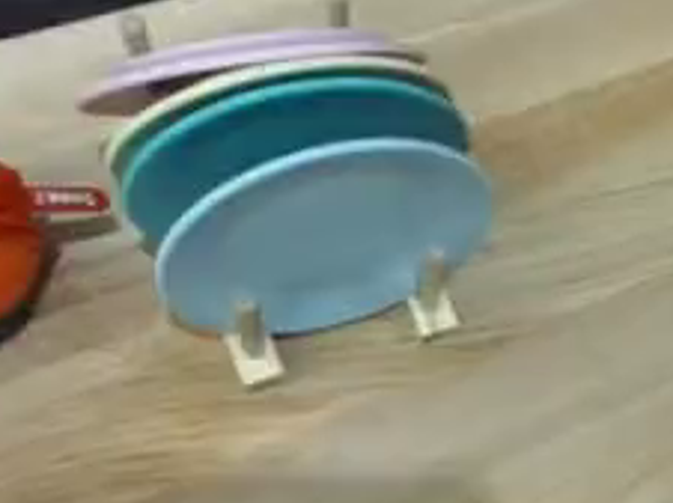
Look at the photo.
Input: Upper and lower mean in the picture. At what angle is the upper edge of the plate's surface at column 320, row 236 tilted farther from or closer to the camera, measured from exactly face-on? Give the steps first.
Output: Normal (right, down, forward): [0.31, 0.81, -0.49]
Result: 58° closer to the camera.
